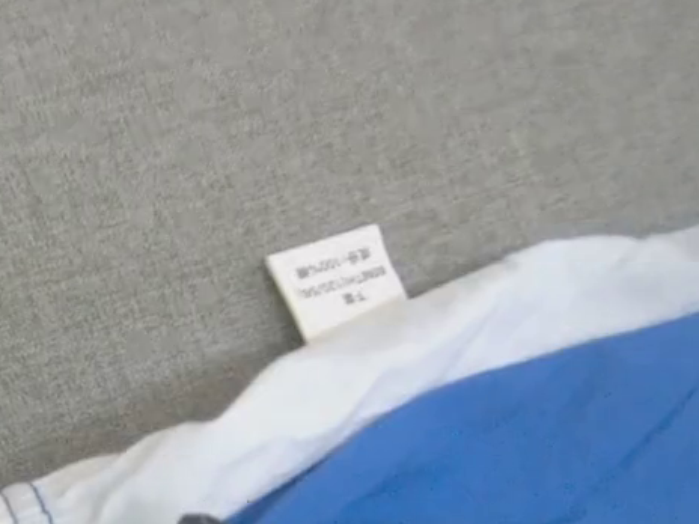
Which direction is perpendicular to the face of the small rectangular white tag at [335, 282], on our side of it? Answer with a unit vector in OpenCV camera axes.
[0.47, -0.26, -0.84]
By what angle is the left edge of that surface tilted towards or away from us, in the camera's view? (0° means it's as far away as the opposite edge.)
28° towards us
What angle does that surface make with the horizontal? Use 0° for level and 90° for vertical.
2°
